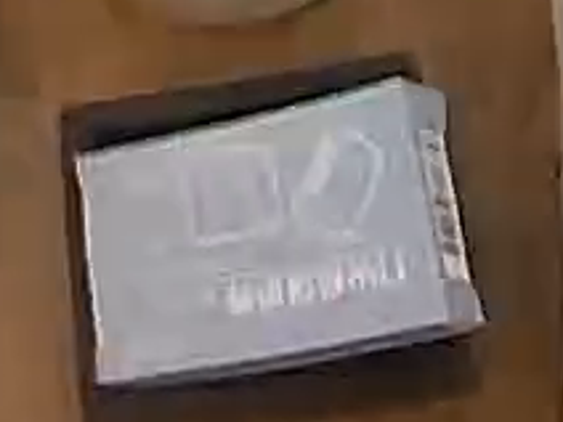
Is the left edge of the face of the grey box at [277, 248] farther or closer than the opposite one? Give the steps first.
Normal (right, down, forward): x=-0.37, y=-0.14, z=-0.92
Result: farther
